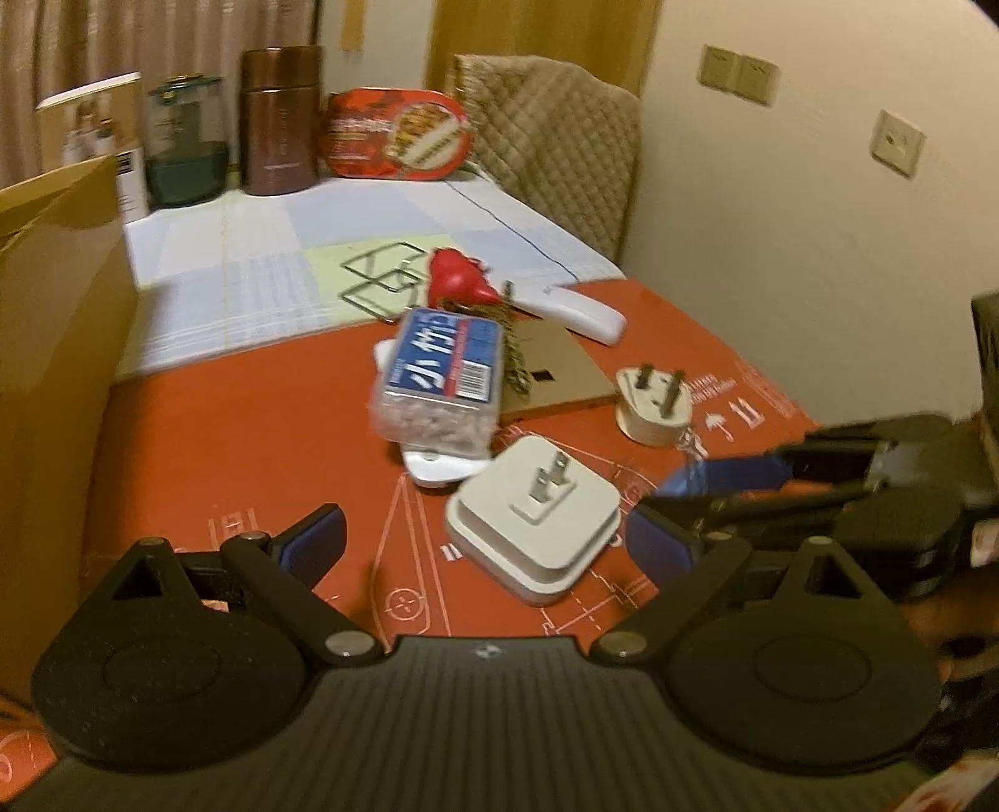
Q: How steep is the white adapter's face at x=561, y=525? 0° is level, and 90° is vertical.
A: 4 degrees
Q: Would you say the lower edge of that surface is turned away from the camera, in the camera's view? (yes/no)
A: no
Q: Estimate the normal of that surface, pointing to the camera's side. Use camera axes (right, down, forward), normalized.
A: (0.17, -0.68, -0.71)
